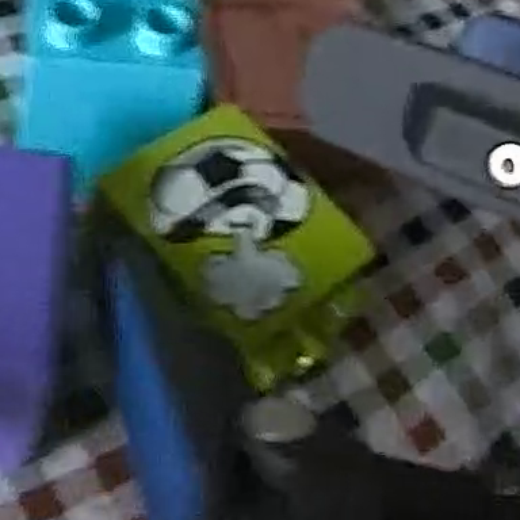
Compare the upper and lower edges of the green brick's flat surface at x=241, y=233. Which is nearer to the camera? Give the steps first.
Normal (right, down, forward): (0.30, -0.51, -0.80)
Result: The lower edge
